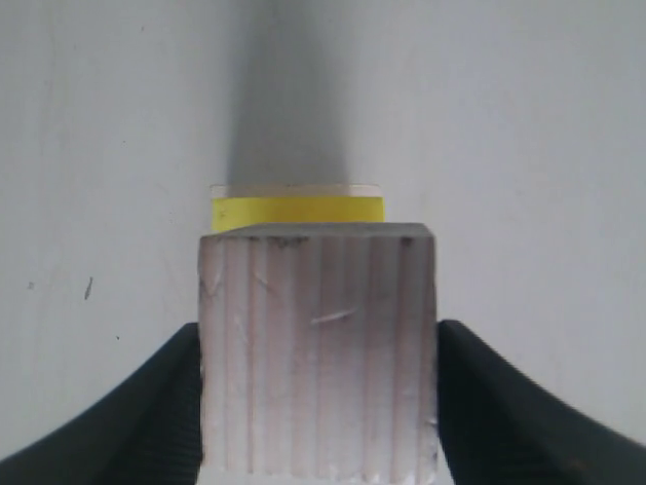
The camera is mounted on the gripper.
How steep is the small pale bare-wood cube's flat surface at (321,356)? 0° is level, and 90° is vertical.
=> 12 degrees.
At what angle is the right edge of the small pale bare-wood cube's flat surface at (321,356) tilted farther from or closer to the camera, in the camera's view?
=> Closer to the camera by 6 degrees.
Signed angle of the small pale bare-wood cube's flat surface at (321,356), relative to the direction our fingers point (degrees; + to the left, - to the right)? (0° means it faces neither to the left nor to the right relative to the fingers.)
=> 8
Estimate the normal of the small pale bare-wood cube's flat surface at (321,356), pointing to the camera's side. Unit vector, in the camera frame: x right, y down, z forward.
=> x=-0.10, y=0.05, z=-0.99
